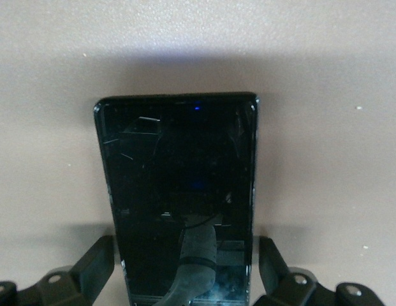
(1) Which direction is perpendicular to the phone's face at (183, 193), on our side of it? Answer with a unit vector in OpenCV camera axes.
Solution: (-0.04, 0.32, -0.95)
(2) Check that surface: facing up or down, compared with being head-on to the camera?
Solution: Down.
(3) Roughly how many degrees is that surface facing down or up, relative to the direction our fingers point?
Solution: Down by 12°.
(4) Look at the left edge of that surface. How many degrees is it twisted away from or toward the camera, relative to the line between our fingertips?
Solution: Away by 1°.
